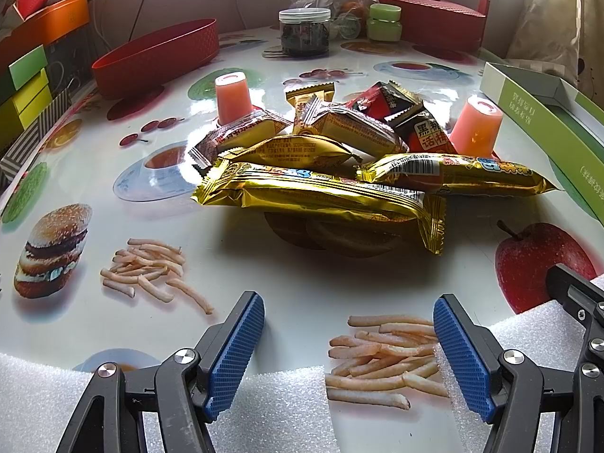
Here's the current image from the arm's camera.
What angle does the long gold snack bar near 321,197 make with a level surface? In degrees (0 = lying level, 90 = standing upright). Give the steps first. Ends: left 195,178; right 447,218
Axis, right to left (right, down, forward): x=-0.96, y=-0.17, z=0.21
Up: x=-0.08, y=-0.63, z=-0.77
Result: 1 deg
